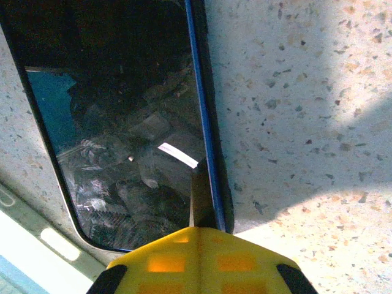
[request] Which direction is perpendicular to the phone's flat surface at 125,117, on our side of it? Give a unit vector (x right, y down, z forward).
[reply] x=-0.23, y=0.33, z=-0.91
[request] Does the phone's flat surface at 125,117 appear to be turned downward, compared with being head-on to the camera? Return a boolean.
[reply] True
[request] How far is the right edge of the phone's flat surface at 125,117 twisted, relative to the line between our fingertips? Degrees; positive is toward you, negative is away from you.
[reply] 13
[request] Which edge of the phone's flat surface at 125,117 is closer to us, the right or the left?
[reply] The right edge
